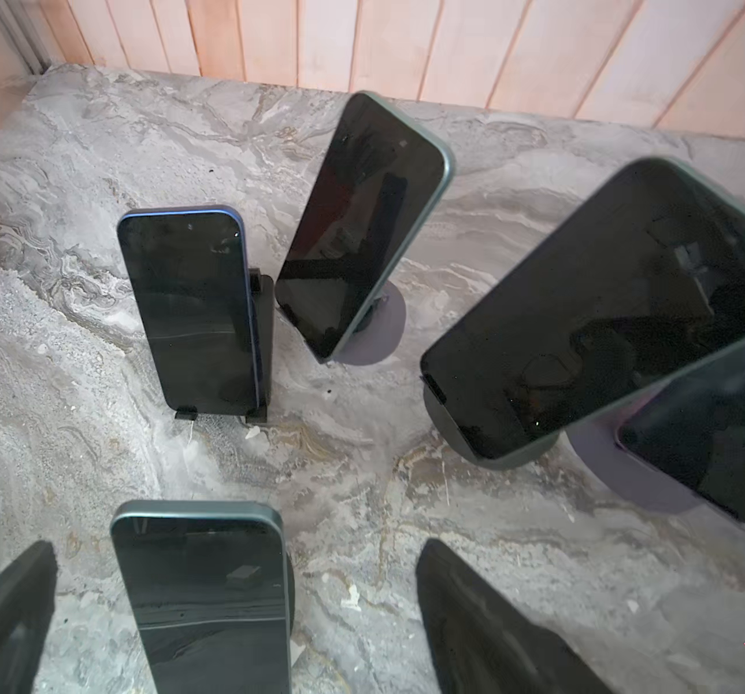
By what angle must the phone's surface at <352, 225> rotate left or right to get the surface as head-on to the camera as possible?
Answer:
Turn it right by 42 degrees.
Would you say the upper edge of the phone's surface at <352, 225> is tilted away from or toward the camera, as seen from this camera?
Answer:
Toward.
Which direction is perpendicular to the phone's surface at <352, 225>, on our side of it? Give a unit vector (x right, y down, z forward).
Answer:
[-0.63, 0.29, -0.72]
